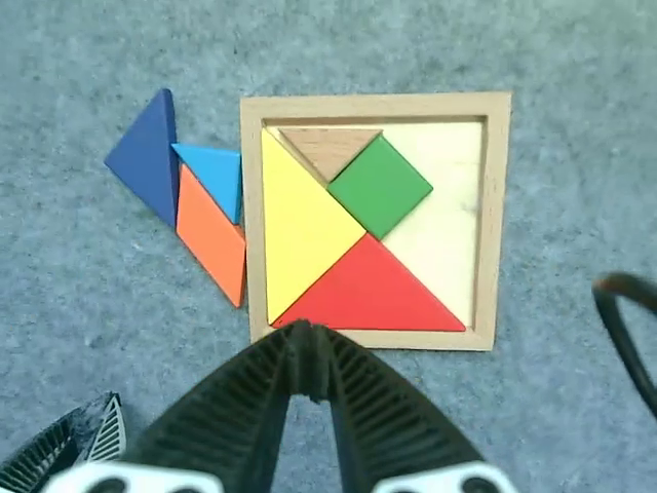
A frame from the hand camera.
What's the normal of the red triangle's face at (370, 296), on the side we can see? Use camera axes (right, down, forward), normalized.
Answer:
[-0.13, 0.20, -0.97]
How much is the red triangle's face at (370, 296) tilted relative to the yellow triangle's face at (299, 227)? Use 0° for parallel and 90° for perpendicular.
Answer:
1 deg
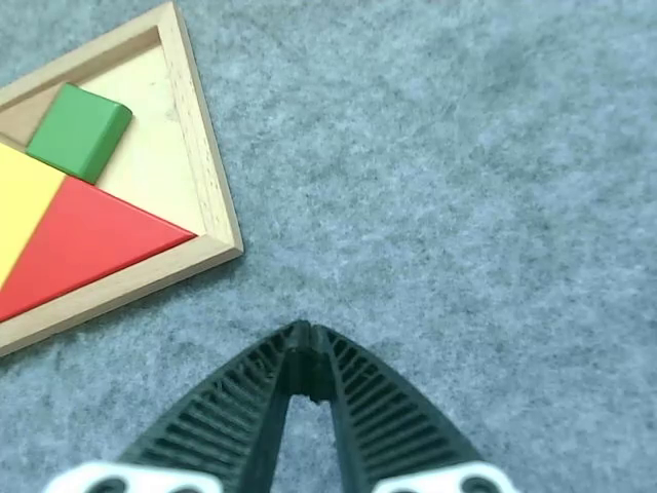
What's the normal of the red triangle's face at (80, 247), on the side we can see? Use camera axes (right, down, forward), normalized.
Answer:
[-0.28, -0.26, -0.92]
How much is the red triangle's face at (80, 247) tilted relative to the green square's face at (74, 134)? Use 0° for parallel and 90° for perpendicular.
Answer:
2 deg
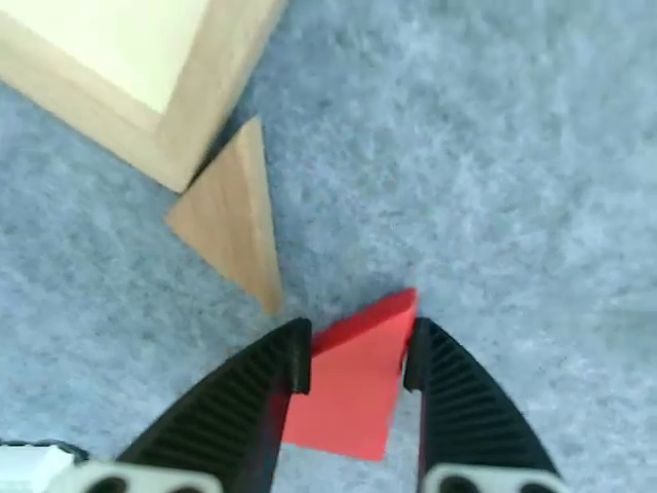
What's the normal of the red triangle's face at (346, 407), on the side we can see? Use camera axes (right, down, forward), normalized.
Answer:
[-0.13, 0.63, -0.77]
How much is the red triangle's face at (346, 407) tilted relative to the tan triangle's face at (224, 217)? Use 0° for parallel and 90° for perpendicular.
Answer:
10 deg
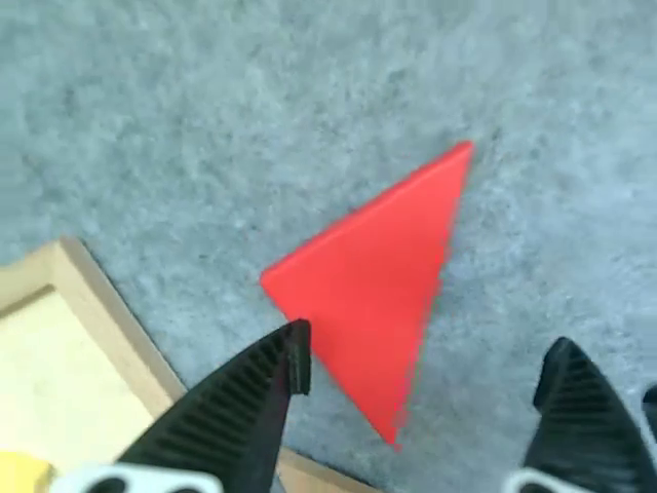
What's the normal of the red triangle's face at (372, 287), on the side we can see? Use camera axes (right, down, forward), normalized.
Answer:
[-0.04, 0.36, -0.93]
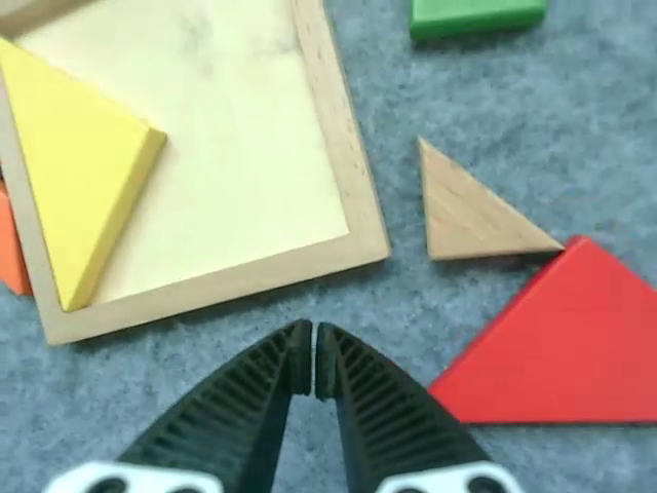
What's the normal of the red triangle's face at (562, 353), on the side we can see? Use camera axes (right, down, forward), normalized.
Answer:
[-0.24, 0.03, -0.97]
